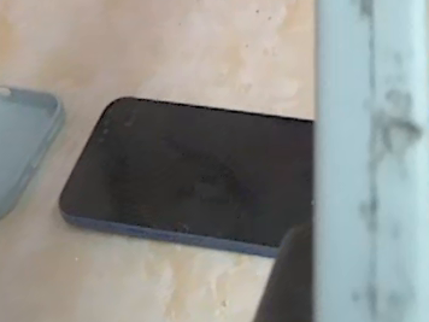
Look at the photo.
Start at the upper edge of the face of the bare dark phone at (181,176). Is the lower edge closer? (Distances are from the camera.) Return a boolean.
true
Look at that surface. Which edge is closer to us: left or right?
right
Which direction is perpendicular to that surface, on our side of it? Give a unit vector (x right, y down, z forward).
x=-0.20, y=-0.58, z=-0.79
